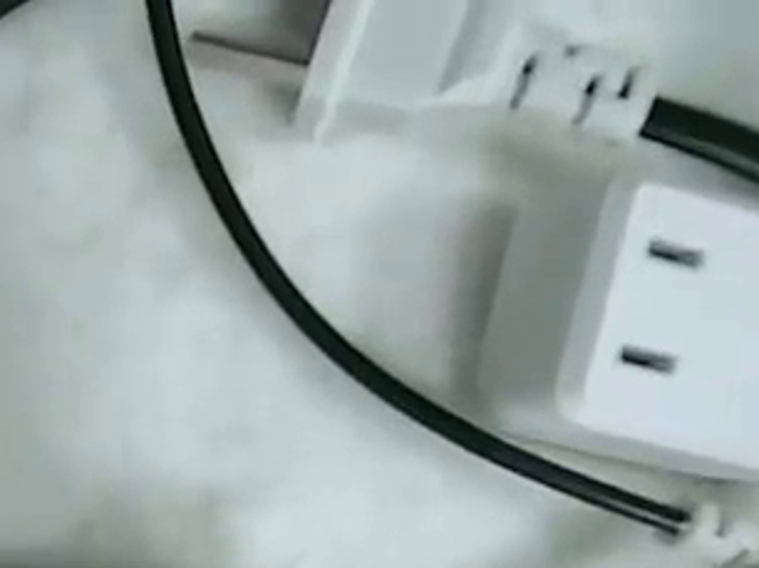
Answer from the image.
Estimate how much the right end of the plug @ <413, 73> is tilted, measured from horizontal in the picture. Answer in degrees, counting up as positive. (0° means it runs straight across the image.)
-4
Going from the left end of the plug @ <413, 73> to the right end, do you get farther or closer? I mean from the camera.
farther
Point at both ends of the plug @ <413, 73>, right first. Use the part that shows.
<656, 90> and <191, 60>
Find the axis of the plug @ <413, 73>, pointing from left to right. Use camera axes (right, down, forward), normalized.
(0.95, 0.09, 0.31)
